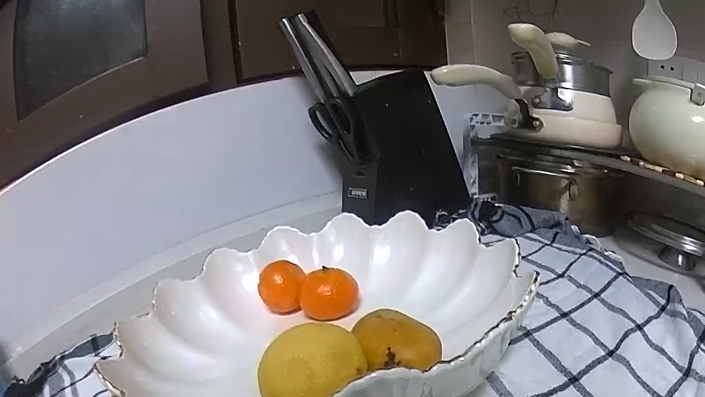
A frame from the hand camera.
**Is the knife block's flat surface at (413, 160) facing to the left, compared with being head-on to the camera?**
No.

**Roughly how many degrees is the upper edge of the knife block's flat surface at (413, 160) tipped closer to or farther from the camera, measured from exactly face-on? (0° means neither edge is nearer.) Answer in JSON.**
{"direction": "closer", "degrees": 3}

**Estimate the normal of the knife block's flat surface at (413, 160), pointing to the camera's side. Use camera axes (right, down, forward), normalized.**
(0.47, 0.09, -0.88)

